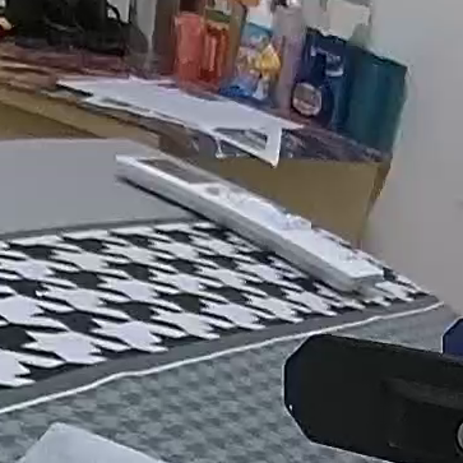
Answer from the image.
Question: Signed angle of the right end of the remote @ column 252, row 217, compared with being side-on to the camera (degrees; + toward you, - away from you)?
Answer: 28

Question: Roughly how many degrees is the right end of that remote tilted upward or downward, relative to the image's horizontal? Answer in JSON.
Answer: {"direction": "down", "degrees": 27}

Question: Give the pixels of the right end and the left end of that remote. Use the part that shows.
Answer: column 380, row 289 and column 118, row 157

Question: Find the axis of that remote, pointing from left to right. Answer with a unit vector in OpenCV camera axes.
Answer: (0.80, 0.38, -0.47)

